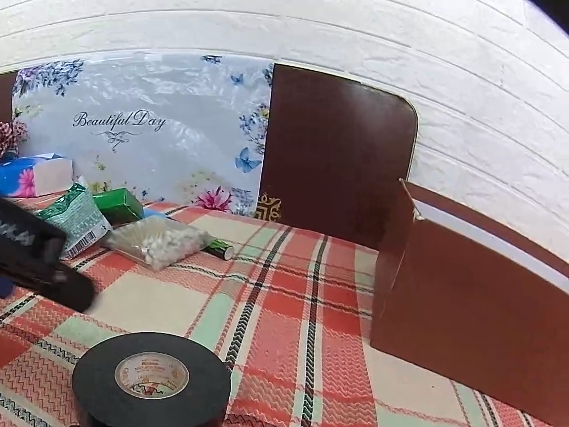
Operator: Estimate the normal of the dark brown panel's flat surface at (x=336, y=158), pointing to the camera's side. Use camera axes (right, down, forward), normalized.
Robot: [-0.10, 0.12, -0.99]
